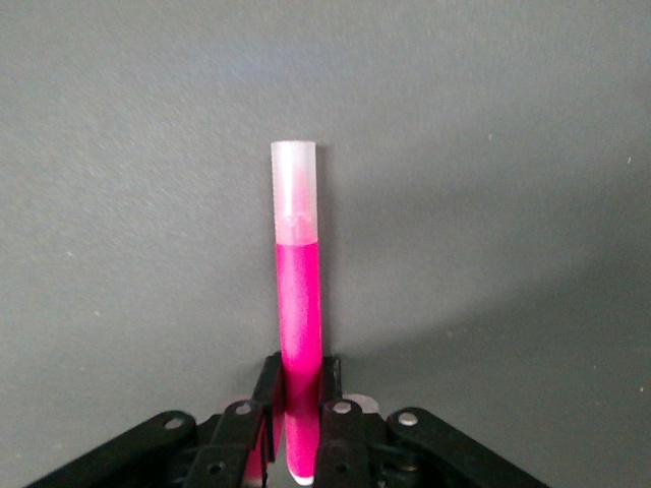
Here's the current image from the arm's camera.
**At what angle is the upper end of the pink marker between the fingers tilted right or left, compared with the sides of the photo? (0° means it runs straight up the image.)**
left by 2 deg

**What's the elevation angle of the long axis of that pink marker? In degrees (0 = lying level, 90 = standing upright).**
6 deg

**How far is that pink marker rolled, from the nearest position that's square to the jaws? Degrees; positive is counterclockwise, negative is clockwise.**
0

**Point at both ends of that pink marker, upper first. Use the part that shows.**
295,141 and 305,484

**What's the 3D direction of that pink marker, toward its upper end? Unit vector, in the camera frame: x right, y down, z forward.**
(-0.02, -1.00, -0.07)

